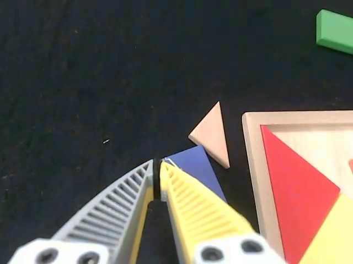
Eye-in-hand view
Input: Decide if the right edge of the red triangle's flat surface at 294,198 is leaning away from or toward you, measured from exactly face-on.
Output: away
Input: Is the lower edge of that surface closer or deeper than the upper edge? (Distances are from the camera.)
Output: closer
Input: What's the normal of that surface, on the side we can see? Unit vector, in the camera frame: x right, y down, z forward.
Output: (0.19, -0.34, -0.92)
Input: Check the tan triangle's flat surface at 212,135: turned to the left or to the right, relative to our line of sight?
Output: right
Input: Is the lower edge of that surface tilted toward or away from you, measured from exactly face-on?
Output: toward
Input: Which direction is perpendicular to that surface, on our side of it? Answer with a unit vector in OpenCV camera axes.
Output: (0.15, -0.31, -0.94)
